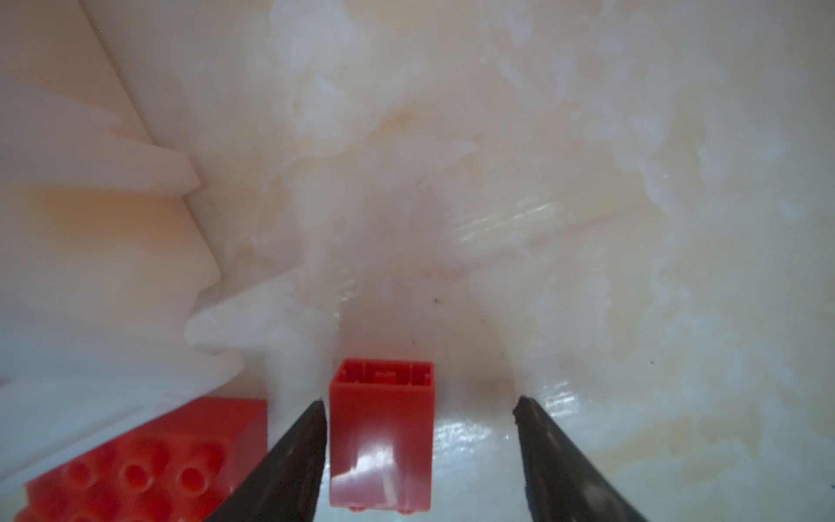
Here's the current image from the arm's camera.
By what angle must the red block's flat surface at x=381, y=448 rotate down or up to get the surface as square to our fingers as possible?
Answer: Turn it 22° down
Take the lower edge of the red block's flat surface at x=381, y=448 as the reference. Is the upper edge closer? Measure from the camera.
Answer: Yes
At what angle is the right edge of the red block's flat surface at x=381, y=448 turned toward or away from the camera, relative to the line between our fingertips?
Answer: 1° toward the camera
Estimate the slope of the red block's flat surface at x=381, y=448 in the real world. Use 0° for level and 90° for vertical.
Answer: 2°
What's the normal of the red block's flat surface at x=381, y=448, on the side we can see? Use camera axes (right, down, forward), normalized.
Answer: x=-0.02, y=0.09, z=-1.00
